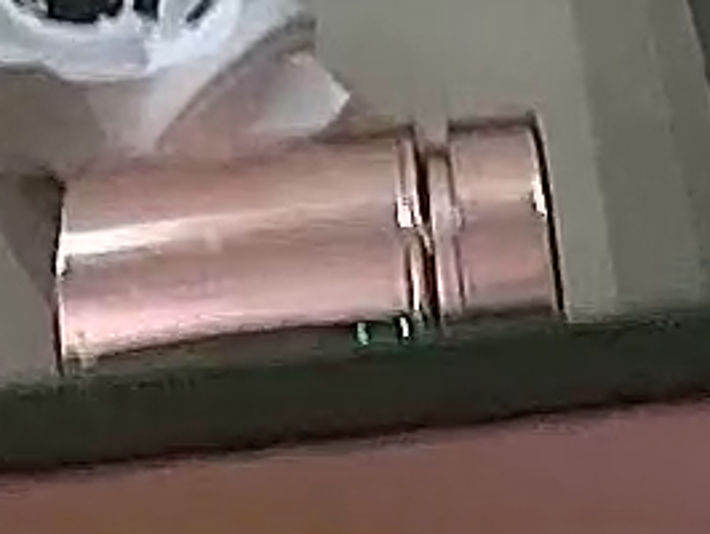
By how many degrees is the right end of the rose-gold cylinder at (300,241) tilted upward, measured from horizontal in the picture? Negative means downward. 8
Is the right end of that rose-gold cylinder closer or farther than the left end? closer
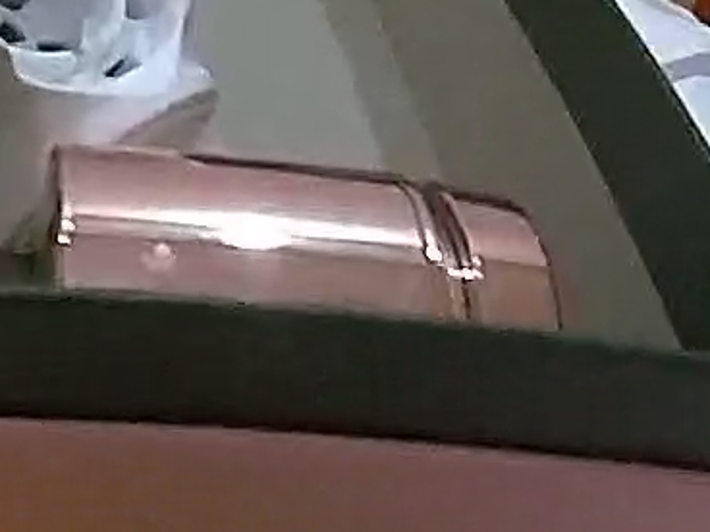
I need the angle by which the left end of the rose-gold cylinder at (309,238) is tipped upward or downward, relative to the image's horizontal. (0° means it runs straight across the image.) 9° upward
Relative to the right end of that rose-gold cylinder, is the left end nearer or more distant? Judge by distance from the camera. nearer
